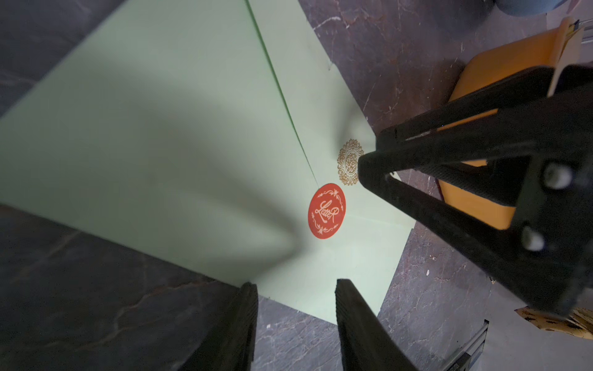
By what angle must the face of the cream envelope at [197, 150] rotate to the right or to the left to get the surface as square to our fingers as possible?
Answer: Turn it left by 38°.
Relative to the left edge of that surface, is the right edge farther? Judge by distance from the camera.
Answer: Yes.
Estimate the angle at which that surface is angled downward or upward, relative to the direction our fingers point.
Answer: Up by 17°.
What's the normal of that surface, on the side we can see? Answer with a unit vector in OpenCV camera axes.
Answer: [0.60, 0.17, -0.78]
